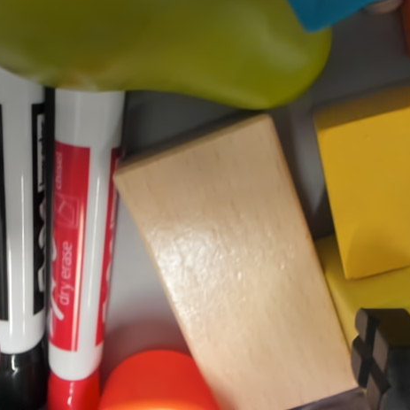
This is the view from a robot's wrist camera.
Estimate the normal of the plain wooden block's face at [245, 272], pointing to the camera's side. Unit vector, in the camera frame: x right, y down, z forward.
(0.00, 0.30, -0.95)

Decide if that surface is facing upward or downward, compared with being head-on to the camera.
down

